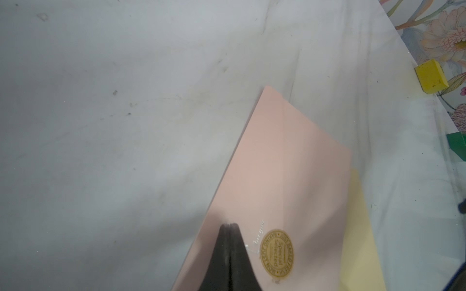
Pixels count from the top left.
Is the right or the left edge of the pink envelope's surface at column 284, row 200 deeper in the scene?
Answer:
the right edge
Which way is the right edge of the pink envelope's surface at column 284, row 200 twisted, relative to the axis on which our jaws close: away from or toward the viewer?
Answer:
away
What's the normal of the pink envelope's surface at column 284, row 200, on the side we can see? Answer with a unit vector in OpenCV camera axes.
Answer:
x=0.42, y=-0.25, z=-0.87
